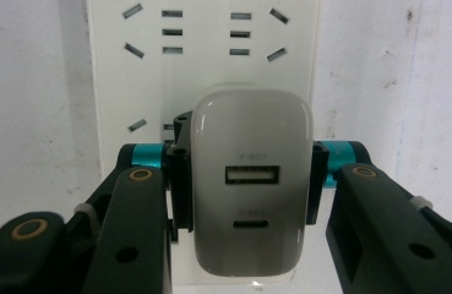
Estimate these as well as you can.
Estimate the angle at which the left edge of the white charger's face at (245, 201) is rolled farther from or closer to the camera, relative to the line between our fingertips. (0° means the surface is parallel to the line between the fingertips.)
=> Farther by 2°.
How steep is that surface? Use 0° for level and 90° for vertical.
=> 4°.
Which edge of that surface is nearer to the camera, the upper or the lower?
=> Upper.
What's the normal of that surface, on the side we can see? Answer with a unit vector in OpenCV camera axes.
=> [0.02, 0.19, -0.98]
